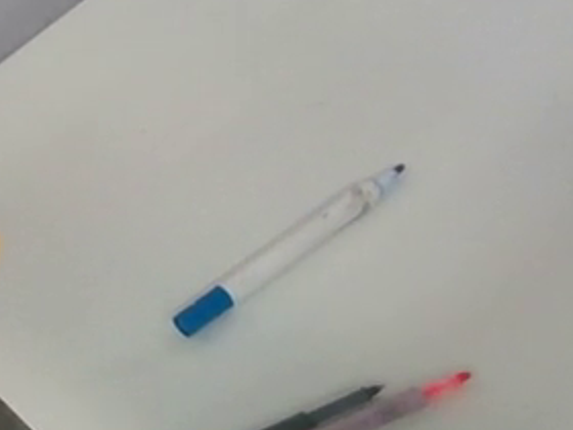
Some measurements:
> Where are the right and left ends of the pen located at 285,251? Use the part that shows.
404,165 and 177,328
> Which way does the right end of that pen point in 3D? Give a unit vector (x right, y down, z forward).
(0.70, -0.55, 0.45)
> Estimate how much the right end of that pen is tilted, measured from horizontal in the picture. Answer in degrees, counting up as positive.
36
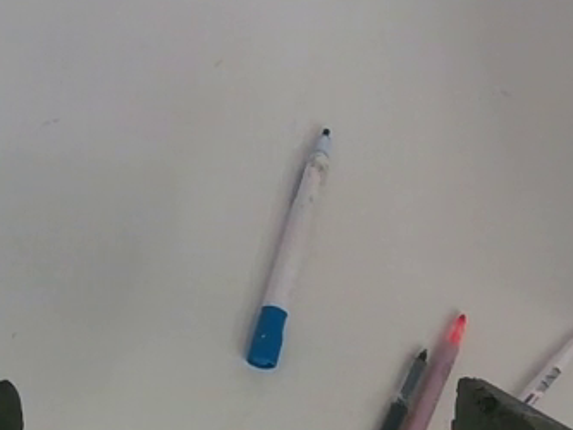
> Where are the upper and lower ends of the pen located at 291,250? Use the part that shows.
326,129 and 257,367
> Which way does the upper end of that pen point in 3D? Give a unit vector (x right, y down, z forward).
(0.24, -0.80, 0.54)
